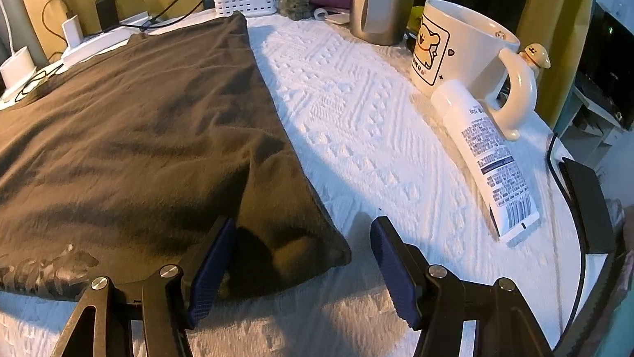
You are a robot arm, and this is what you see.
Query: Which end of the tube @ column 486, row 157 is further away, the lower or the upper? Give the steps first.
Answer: Ends: upper column 444, row 83; lower column 517, row 236
Axis, lower to upper (right, down, forward): (-0.21, -0.89, 0.40)
Result: the upper end
